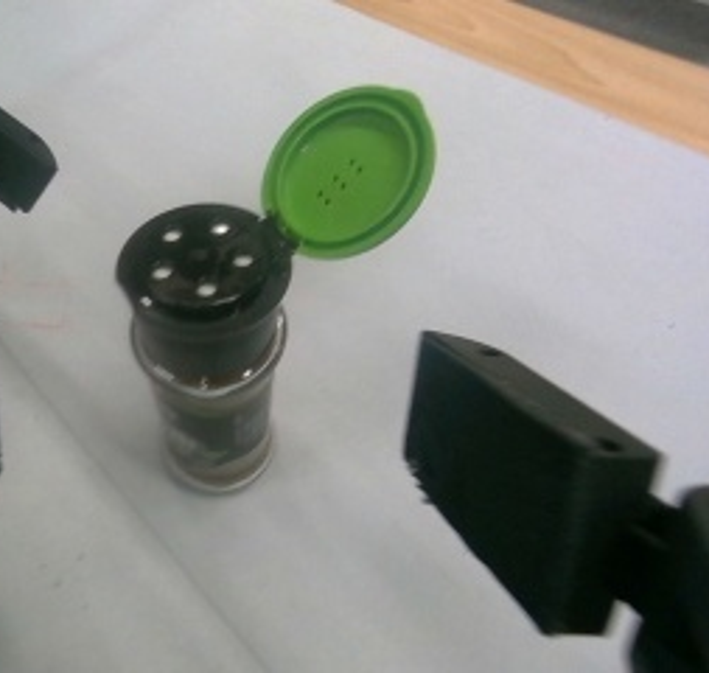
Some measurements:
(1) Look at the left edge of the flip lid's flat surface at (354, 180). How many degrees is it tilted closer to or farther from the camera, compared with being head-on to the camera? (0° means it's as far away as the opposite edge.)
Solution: Farther by 21°
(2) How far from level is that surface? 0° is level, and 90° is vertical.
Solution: 40°
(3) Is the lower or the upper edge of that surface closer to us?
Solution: Lower
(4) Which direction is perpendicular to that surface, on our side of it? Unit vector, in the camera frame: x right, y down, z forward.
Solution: x=-0.34, y=-0.08, z=-0.94
